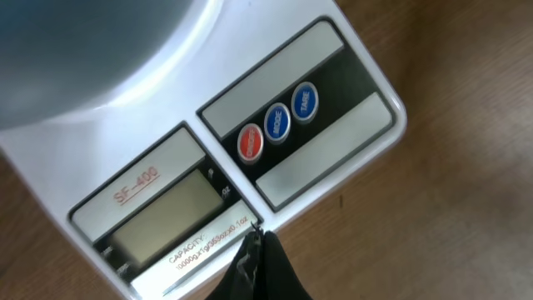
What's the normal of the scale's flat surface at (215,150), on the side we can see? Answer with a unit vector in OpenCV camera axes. x=0.02, y=0.11, z=-0.99
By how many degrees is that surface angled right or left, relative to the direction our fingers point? right by 1°
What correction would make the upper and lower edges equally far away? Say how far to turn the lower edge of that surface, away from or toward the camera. turn it toward the camera by 7°
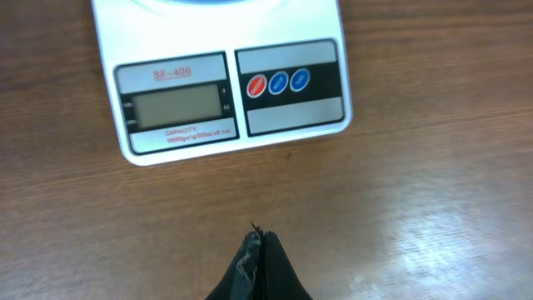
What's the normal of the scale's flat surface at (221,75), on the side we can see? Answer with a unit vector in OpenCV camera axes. x=0.13, y=0.09, z=-0.99
